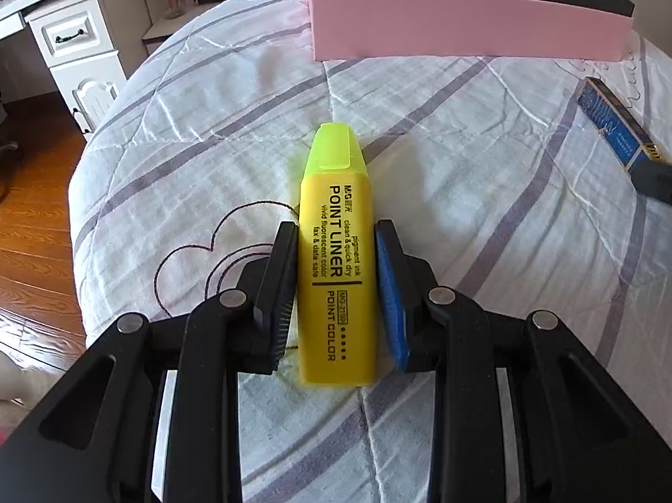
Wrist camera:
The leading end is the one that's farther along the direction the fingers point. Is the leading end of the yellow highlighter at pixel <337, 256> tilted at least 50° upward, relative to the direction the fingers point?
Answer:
no
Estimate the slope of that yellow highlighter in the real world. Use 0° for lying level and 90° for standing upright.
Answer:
9°
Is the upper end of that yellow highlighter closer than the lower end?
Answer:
no
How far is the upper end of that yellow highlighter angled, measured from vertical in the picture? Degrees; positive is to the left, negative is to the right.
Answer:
2
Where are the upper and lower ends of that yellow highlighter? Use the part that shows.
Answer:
<331, 122> and <342, 388>
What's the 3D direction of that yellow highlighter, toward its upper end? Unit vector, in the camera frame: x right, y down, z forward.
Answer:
x=-0.04, y=-0.94, z=0.34
